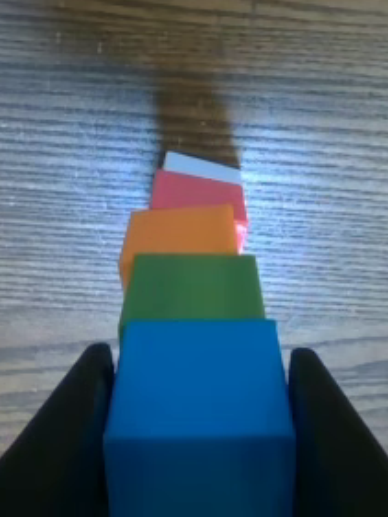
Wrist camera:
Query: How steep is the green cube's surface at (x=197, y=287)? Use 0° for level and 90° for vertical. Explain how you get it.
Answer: Normal (right, down, forward): x=-0.01, y=-0.81, z=-0.58
Up: x=-0.01, y=0.47, z=-0.88
Result: 83°
